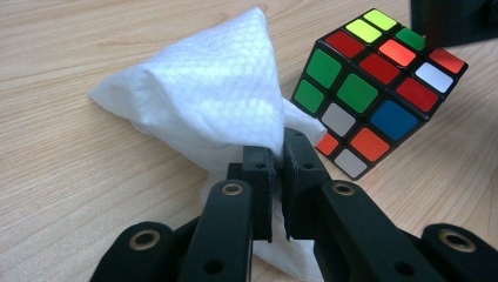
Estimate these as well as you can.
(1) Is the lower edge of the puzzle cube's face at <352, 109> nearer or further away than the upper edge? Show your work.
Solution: Normal (right, down, forward): x=-0.70, y=0.51, z=-0.50
Result: further away
